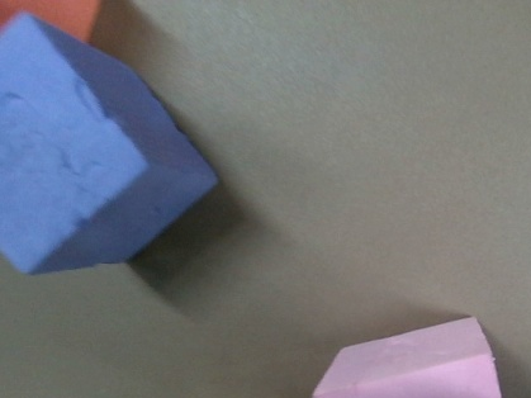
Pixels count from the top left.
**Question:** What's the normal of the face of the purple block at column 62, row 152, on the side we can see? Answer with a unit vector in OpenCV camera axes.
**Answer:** [-0.31, -0.02, -0.95]

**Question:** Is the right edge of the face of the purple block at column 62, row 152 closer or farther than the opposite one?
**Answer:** closer

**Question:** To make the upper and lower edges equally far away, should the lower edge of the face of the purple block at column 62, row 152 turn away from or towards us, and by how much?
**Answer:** turn it 5° away from us

